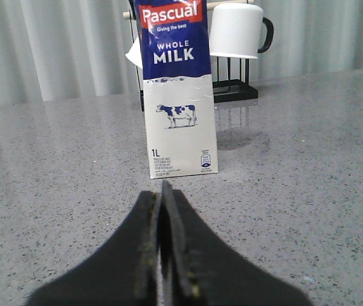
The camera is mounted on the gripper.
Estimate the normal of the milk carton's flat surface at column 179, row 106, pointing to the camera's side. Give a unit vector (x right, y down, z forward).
[0.09, 0.46, -0.89]
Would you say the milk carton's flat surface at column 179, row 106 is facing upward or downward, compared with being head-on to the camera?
Down
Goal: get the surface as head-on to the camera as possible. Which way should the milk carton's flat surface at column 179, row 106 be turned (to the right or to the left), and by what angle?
Turn it left by 5 deg
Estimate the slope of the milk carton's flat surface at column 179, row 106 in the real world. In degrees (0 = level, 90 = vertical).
86 deg
